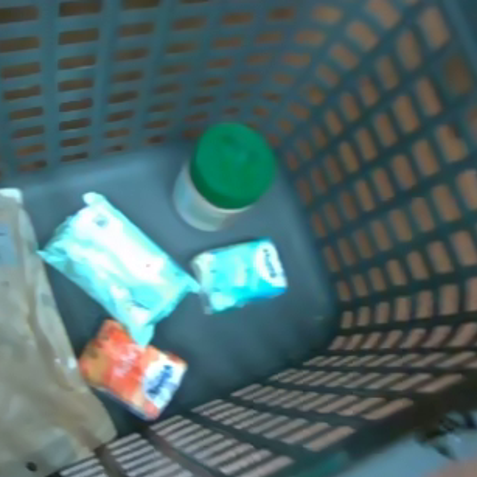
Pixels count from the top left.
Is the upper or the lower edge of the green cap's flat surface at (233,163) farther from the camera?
the upper edge
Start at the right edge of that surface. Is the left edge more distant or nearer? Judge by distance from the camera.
nearer
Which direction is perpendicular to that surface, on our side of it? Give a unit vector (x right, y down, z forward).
[0.35, -0.26, -0.90]
